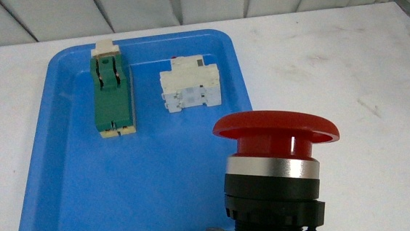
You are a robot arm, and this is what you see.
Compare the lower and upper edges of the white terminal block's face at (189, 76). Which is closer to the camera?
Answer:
the lower edge
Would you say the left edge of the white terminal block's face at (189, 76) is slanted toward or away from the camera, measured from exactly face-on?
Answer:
away from the camera
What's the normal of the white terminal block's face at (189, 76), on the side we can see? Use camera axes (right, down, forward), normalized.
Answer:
(-0.09, -0.65, -0.75)
